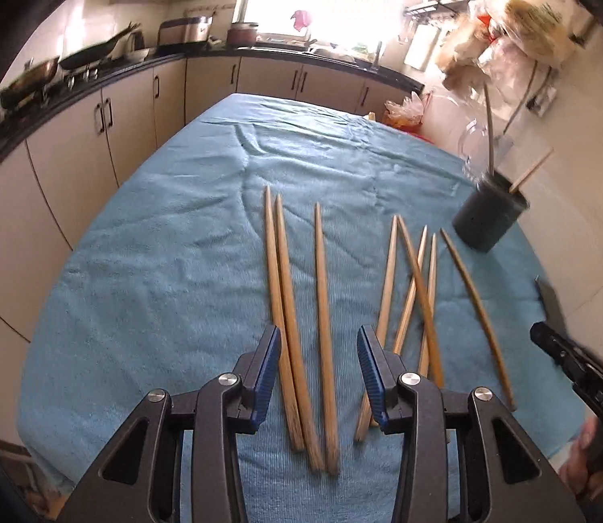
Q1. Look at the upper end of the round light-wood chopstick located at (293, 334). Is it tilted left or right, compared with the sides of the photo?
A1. left

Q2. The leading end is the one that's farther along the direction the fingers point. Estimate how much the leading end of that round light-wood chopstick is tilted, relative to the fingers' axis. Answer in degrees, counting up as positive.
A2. 38

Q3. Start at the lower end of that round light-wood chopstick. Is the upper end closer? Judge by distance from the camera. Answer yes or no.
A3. no

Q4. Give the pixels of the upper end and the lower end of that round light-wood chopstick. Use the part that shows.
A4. (277, 194) and (317, 471)

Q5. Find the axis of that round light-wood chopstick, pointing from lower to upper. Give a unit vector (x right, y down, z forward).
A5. (-0.13, -0.77, 0.62)

